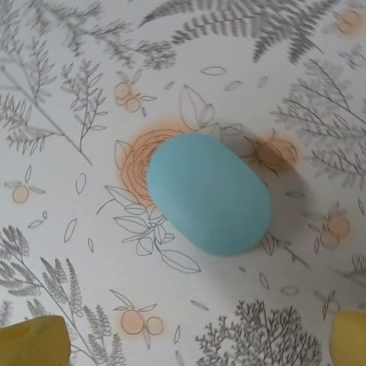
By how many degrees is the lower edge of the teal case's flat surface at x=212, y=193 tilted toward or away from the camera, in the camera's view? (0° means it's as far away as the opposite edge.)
11 degrees toward
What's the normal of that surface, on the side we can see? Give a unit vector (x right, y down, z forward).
x=-0.17, y=-0.23, z=-0.96
